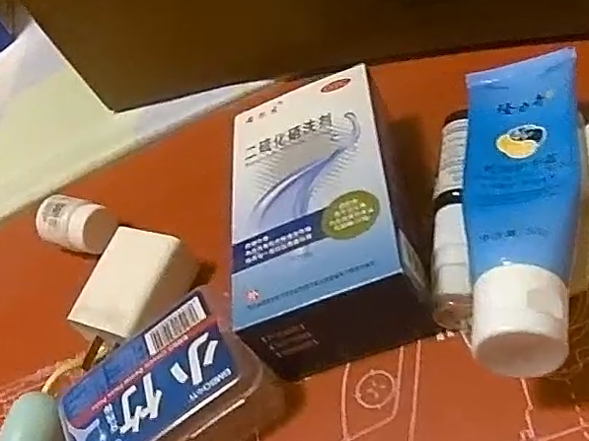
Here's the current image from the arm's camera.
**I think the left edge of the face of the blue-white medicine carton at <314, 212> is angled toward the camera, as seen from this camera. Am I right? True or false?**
False

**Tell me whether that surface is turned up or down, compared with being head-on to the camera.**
Up

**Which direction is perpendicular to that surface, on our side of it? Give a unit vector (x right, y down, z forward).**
x=-0.45, y=-0.60, z=-0.67

